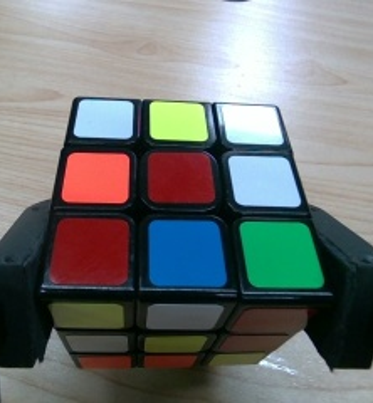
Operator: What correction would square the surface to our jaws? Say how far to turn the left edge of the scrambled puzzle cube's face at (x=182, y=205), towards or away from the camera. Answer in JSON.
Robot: {"turn": "none", "degrees": 0}
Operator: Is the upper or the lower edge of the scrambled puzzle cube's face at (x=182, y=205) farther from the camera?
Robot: the upper edge
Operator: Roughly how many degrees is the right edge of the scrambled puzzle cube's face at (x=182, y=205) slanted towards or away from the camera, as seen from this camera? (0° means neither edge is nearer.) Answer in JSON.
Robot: {"direction": "away", "degrees": 8}
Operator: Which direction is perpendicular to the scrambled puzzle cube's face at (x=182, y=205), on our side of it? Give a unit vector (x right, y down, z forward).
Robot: x=0.12, y=-0.56, z=-0.82
